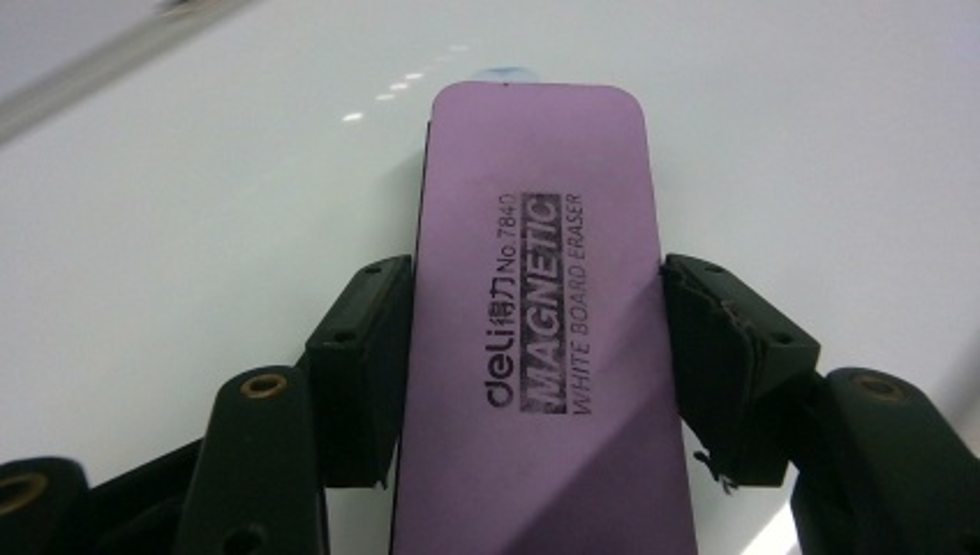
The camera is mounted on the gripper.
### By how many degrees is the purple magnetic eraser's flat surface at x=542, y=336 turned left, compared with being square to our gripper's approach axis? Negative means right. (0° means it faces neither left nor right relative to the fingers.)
-1

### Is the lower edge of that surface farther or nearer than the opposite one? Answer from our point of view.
Nearer

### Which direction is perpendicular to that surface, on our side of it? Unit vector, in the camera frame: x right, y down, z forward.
x=0.01, y=-0.40, z=-0.92

